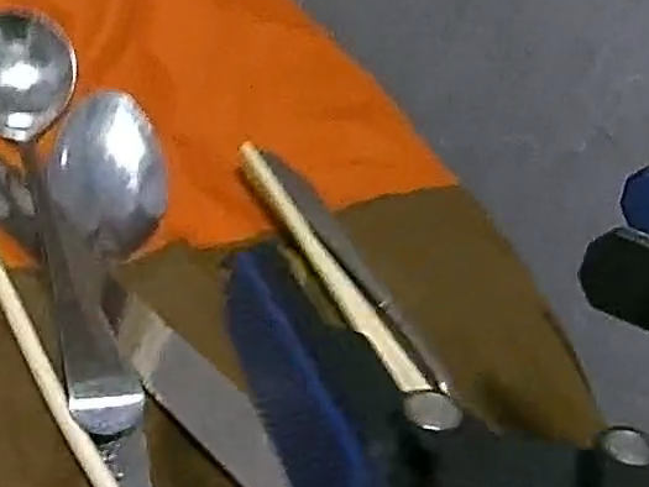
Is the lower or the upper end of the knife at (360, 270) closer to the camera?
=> Lower
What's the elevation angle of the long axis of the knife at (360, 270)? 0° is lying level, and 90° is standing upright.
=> 3°
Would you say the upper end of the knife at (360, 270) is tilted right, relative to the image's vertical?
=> Nope
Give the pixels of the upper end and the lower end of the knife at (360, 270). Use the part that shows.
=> (264, 147) and (451, 394)
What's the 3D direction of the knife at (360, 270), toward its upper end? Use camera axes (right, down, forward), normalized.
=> [-0.54, -0.69, 0.48]
